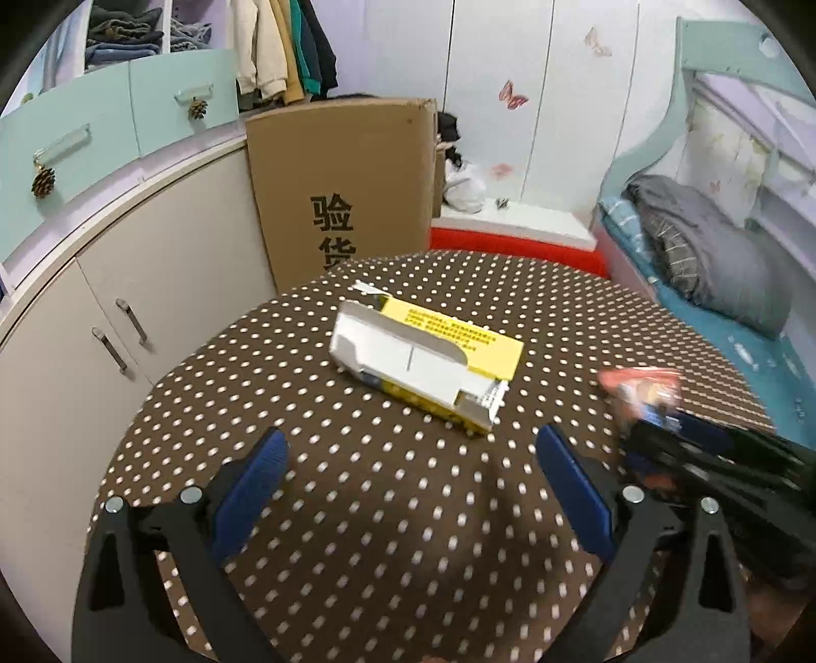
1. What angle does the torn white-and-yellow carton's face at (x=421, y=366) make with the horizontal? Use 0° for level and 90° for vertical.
50 degrees.
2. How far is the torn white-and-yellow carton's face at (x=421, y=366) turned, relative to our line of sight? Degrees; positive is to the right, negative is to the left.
-19
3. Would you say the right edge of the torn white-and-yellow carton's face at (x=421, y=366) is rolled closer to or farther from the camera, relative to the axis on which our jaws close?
Closer to the camera.
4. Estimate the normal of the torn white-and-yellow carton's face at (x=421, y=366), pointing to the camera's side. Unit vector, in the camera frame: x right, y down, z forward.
x=-0.37, y=-0.01, z=-0.93
